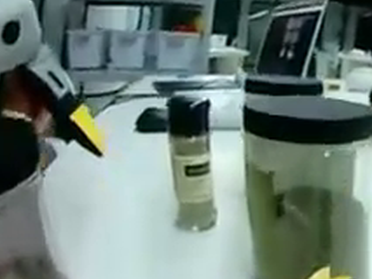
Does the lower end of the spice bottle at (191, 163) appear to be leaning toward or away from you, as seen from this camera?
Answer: away from me
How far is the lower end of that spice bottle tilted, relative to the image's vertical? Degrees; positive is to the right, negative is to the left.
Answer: 6
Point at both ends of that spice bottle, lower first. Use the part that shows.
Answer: (200, 229) and (187, 96)
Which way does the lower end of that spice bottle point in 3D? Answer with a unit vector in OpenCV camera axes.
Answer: [0.06, 0.98, 0.17]
